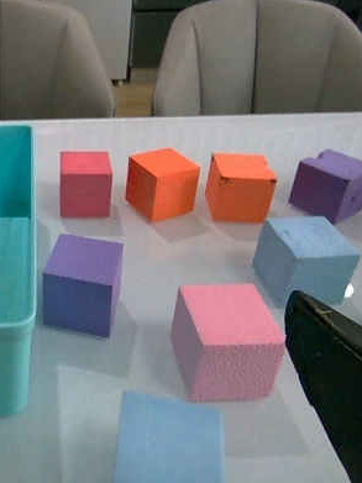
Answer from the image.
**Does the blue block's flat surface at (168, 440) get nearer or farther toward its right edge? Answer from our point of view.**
farther

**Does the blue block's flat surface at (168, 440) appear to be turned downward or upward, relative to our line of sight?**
up

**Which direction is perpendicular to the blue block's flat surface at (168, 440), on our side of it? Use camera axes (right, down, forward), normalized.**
(0.15, -0.81, -0.57)

